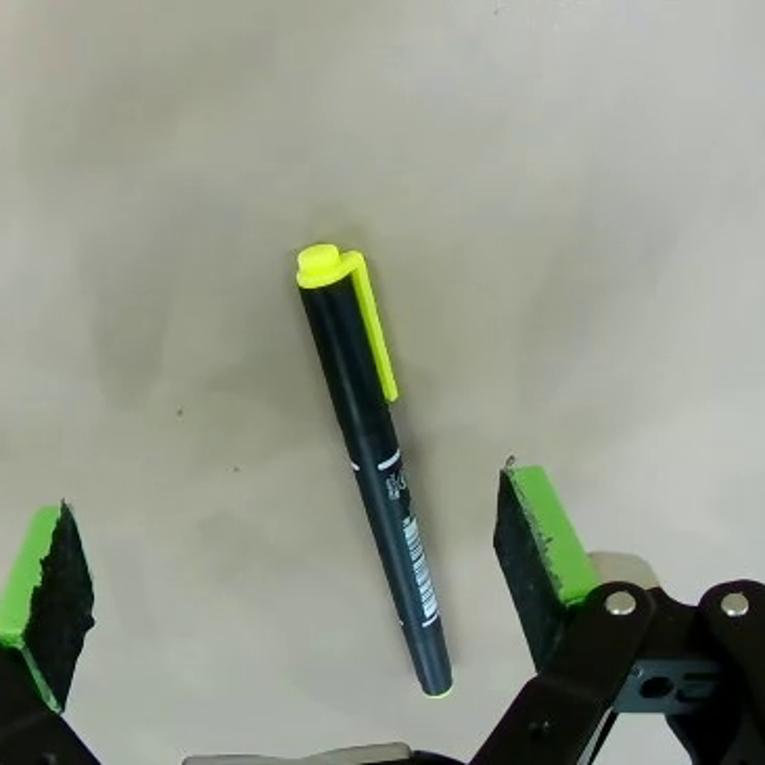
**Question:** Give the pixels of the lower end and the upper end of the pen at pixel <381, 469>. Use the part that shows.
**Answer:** <437, 696> and <320, 243>

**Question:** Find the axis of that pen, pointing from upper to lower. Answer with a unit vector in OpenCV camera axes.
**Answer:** x=0.22, y=0.85, z=0.48

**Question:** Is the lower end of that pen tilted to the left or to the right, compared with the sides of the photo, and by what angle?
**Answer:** To the right by 15°

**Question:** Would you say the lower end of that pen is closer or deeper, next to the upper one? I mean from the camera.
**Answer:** Deeper

